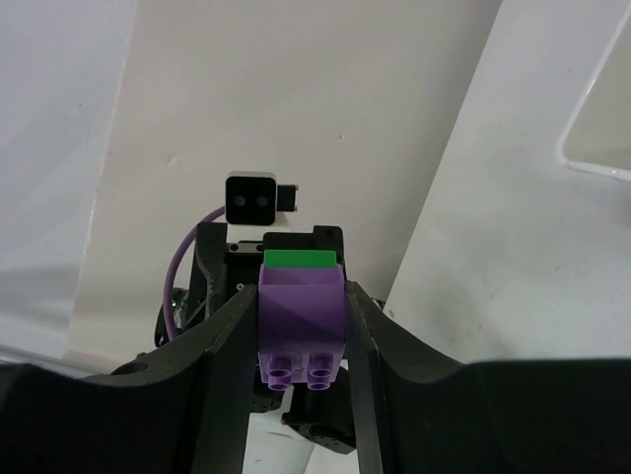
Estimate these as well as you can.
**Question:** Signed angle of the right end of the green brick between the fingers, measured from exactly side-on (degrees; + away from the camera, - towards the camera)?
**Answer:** 4

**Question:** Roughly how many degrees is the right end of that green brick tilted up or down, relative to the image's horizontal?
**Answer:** 2° down

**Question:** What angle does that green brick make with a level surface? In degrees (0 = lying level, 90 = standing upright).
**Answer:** 76°

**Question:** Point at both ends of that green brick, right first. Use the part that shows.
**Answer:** (x=336, y=260) and (x=264, y=257)

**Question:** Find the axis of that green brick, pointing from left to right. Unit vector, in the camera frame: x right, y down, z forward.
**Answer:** (0.99, 0.05, 0.11)

